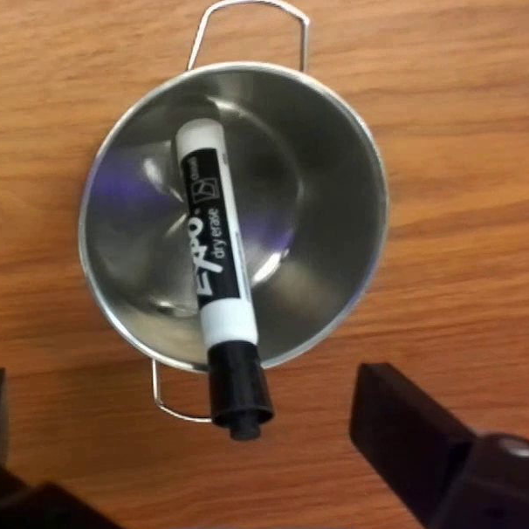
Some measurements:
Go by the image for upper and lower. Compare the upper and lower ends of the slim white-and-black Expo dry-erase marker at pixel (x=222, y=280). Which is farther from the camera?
upper
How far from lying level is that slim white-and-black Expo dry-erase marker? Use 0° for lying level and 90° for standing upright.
38 degrees
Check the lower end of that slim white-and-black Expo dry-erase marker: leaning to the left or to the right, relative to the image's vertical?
right
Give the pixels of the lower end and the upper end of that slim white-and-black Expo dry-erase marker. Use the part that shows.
(x=247, y=441) and (x=196, y=118)
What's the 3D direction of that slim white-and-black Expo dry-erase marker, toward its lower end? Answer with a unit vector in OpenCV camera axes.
x=0.17, y=0.89, z=-0.43
